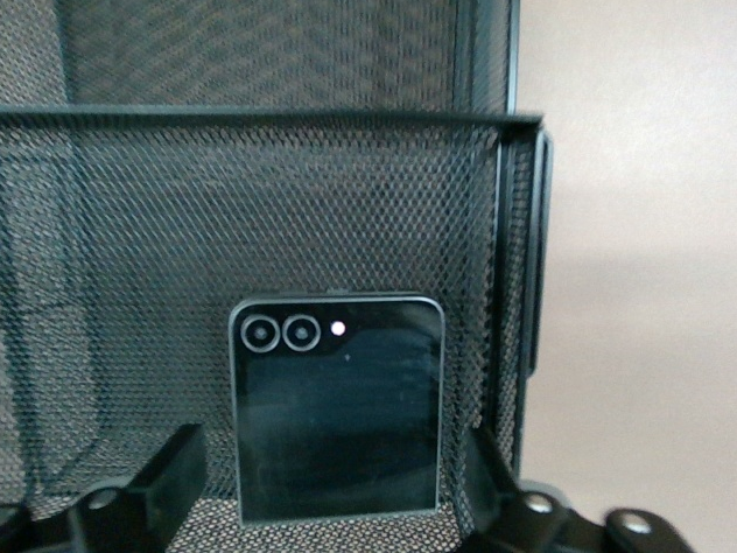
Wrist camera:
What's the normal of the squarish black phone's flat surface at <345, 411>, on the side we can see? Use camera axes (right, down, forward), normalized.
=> (0.06, 0.21, -0.98)
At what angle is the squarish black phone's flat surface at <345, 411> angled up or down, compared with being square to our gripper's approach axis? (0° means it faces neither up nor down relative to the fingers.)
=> down by 5 deg
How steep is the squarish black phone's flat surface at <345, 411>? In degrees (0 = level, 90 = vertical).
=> 4 deg
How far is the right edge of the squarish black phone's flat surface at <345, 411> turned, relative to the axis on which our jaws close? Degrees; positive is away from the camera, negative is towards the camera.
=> 3
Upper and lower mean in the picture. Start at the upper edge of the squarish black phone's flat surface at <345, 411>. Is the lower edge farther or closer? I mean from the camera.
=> farther
